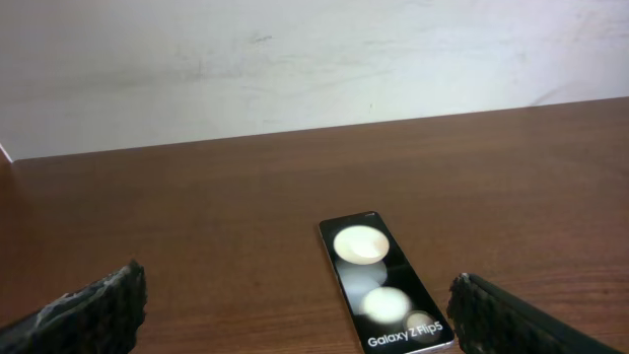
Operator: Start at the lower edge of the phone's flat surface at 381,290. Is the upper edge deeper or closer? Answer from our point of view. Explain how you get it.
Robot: Normal (right, down, forward): x=-0.09, y=-0.84, z=-0.53
Result: Deeper.
